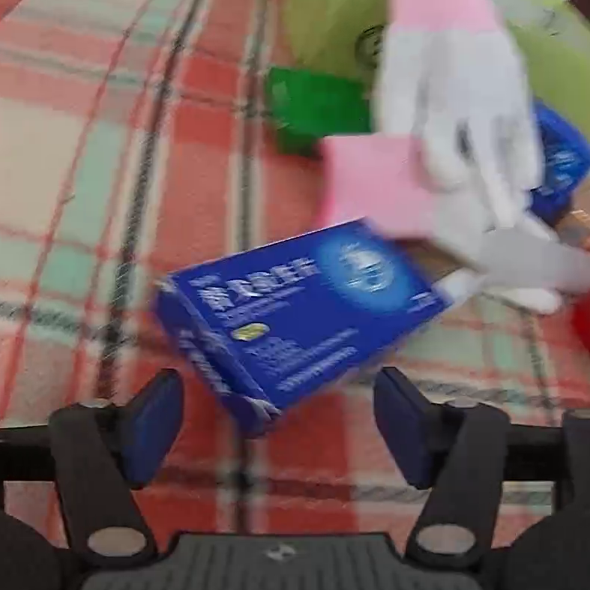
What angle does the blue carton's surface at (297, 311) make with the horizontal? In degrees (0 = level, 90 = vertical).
3°.
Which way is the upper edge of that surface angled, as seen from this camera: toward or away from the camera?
Away.
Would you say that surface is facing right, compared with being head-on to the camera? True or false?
True.
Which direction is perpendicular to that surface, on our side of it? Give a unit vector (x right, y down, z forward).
[0.37, -0.59, -0.72]
